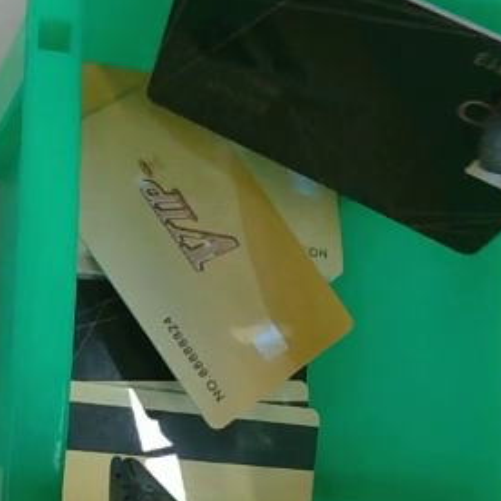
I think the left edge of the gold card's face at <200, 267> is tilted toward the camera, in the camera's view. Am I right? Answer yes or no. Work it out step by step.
Normal (right, down, forward): [0.44, -0.29, -0.85]
Result: Yes.
